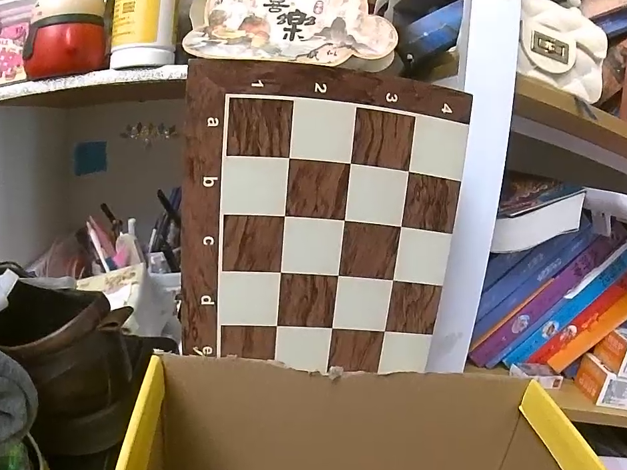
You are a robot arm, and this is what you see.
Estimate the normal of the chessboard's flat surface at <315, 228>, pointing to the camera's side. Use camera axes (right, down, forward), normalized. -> x=0.14, y=0.19, z=-0.97
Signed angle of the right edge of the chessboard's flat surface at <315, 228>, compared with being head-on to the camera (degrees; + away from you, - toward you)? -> 8
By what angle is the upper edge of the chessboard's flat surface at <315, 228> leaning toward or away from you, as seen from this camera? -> 11° toward.
